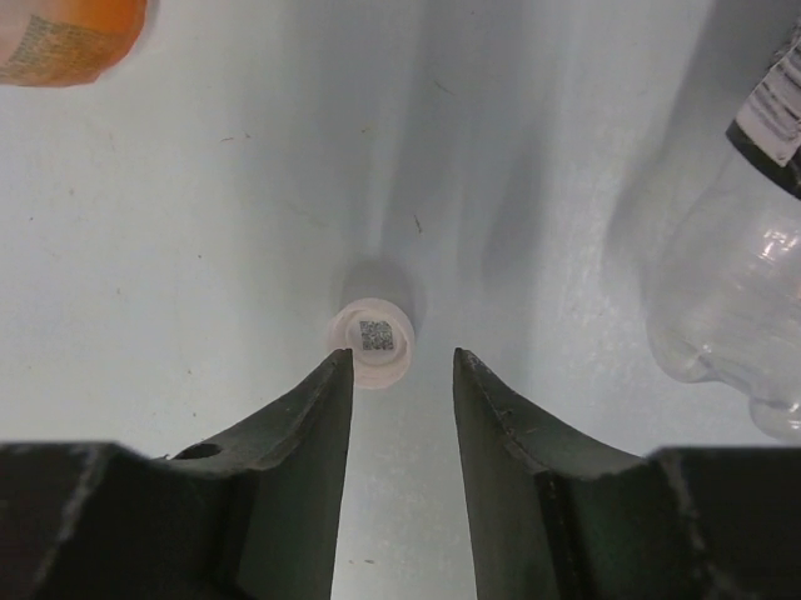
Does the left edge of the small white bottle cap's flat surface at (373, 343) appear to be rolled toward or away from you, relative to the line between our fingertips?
away from me
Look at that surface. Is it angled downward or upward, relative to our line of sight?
downward
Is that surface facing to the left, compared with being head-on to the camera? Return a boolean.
true
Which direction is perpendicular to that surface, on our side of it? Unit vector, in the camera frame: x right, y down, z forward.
x=-0.25, y=0.34, z=-0.91
